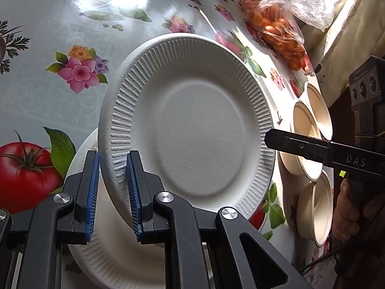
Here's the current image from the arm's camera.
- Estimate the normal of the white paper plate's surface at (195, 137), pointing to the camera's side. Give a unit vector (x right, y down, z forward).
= (0.57, -0.10, -0.82)
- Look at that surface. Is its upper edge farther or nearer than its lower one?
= Farther.
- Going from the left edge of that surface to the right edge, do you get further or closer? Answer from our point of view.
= Further.
